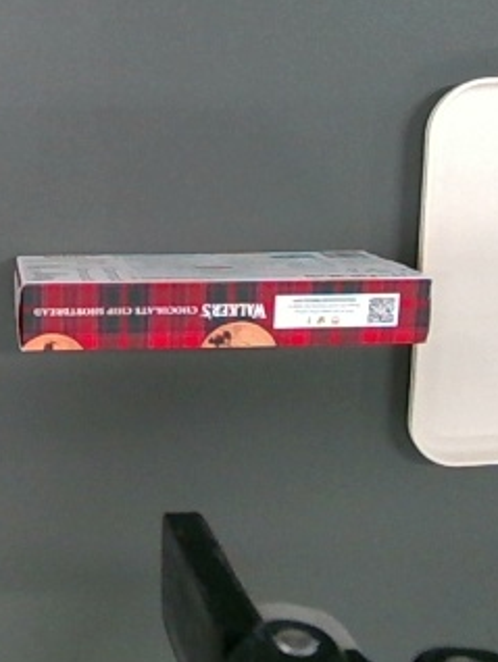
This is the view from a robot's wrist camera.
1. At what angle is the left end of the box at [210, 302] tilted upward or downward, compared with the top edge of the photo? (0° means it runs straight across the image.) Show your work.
Ends: left [16, 305]; right [431, 298]
Result: 1° downward.
